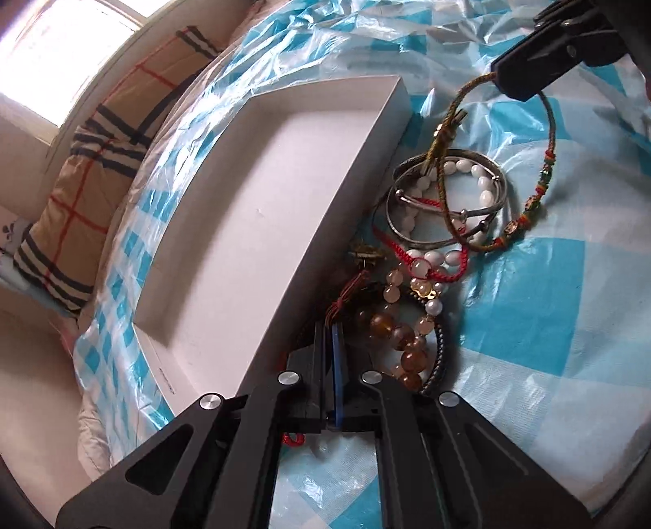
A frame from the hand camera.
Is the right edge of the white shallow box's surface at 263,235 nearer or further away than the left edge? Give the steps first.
Normal (right, down, forward): (-0.46, -0.30, -0.83)
Result: Nearer
